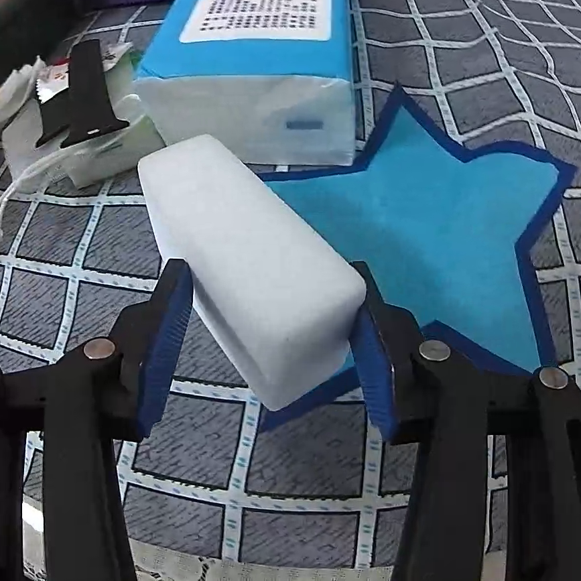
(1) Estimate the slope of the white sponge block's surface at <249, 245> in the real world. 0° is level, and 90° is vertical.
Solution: 10°
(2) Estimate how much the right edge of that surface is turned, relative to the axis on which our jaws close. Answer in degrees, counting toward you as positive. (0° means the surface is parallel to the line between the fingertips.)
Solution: 7
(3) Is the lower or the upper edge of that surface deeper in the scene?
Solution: upper
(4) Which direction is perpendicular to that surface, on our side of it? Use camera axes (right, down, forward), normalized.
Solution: [-0.08, -0.52, -0.85]
